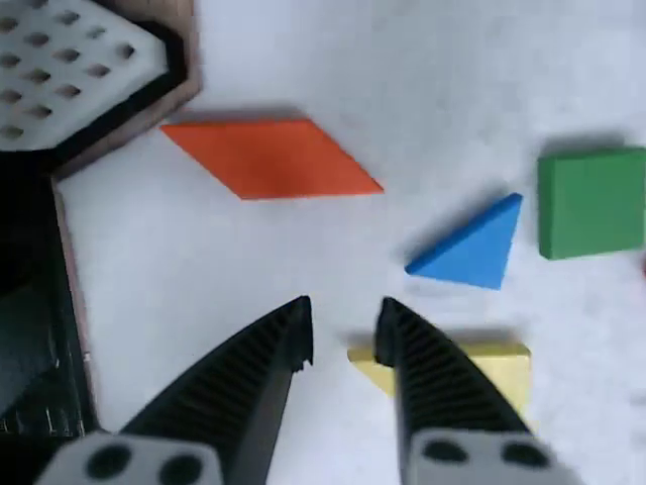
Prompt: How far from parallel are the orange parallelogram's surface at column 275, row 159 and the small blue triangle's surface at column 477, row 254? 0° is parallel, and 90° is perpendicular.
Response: 2 degrees

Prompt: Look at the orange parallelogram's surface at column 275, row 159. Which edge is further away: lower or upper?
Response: lower

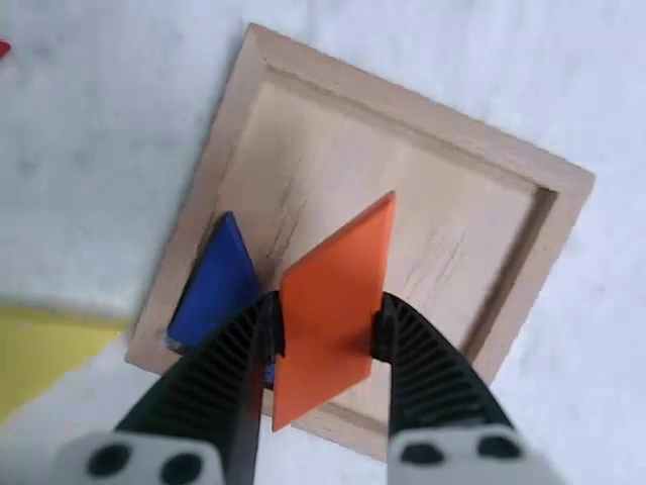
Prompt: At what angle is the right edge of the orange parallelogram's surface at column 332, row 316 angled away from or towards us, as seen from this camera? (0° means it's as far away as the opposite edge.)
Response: 0 degrees

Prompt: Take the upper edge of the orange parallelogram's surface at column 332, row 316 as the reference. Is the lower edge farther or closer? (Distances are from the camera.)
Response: farther

